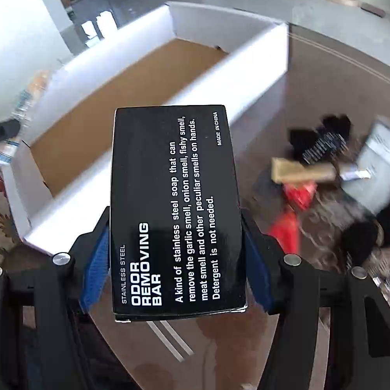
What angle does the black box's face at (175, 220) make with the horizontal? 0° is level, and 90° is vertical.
17°
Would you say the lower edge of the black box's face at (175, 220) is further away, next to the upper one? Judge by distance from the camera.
No
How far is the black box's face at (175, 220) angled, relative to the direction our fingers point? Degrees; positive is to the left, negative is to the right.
-1
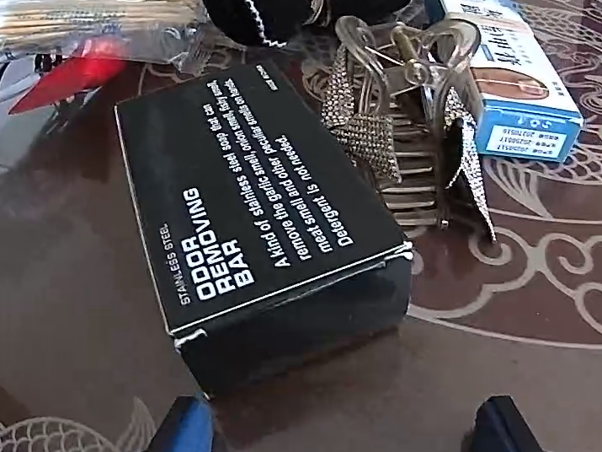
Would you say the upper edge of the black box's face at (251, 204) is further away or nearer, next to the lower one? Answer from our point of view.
Further away
